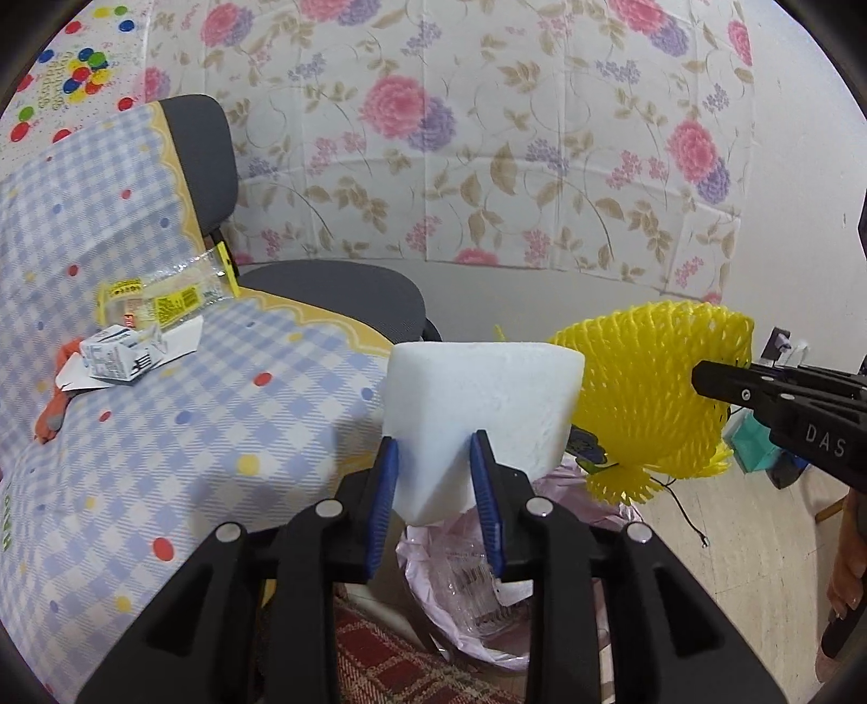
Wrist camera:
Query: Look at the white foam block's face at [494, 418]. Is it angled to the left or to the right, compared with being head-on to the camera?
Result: To the right
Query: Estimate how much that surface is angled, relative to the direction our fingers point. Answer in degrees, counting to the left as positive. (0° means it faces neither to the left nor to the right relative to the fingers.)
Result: -32
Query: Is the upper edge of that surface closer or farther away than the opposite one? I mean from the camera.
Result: Closer
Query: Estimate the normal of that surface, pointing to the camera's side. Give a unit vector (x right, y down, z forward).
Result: [0.55, 0.14, -0.83]
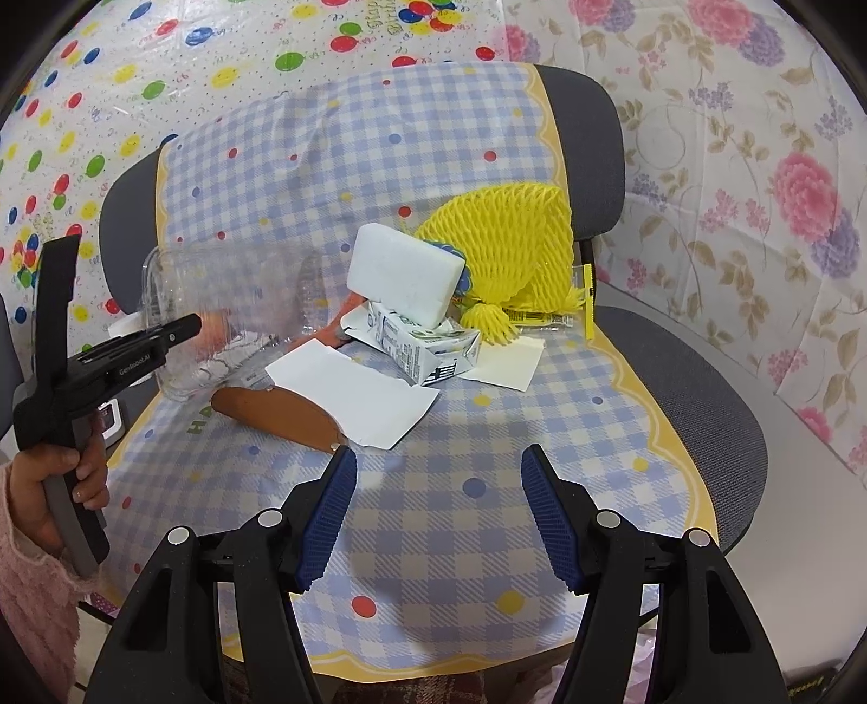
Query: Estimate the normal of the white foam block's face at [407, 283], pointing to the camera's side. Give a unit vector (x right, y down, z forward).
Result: [-0.34, 0.36, -0.87]
